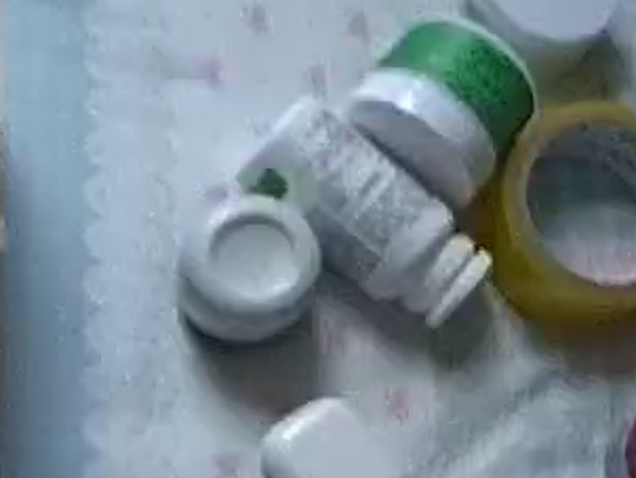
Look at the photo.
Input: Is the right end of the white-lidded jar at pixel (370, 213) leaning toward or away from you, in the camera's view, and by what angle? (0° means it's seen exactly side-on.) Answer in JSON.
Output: {"direction": "away", "degrees": 4}
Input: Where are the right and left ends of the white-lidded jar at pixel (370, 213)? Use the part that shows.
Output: (465, 303) and (276, 121)
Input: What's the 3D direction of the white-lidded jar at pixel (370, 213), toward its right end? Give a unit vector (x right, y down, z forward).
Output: [0.70, 0.71, 0.06]
